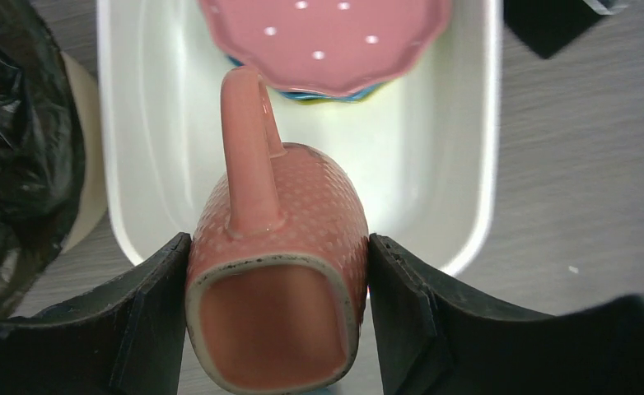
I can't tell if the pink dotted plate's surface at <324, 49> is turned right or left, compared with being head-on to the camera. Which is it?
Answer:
Right.
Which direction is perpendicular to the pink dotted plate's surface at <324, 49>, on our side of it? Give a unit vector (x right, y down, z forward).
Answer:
[0.13, -0.05, -0.99]
